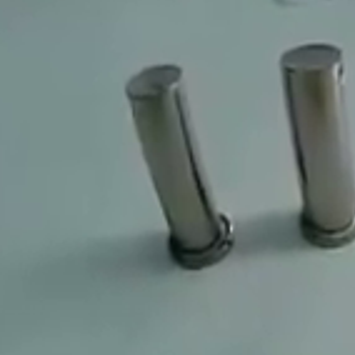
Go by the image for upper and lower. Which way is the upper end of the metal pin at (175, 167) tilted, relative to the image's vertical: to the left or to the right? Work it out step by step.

Ends: upper (148, 68); lower (210, 263)
Result: to the left

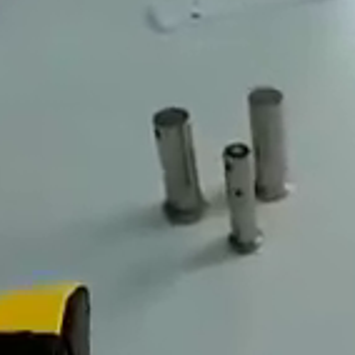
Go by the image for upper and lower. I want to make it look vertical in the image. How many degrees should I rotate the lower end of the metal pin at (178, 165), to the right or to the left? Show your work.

Ends: lower (187, 223); upper (169, 108)
Result: turn it 9° to the left

